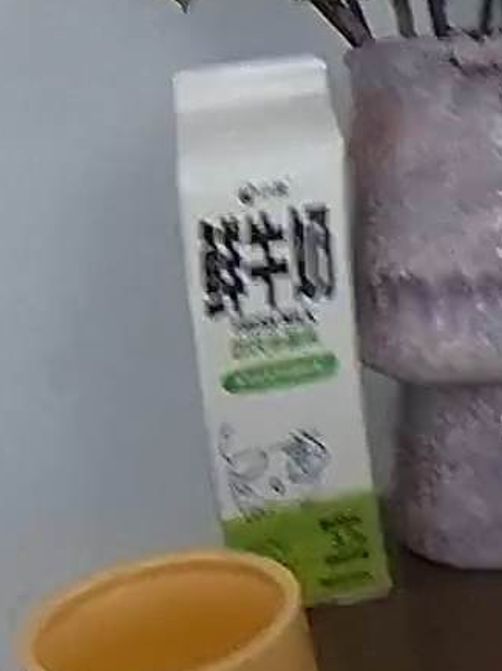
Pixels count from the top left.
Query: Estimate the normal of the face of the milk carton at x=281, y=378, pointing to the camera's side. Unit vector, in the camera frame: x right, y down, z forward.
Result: (0.10, 0.16, -0.98)
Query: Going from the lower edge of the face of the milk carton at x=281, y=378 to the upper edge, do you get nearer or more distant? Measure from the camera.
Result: nearer
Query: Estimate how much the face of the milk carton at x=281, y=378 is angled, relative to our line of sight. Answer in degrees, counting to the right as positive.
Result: 7
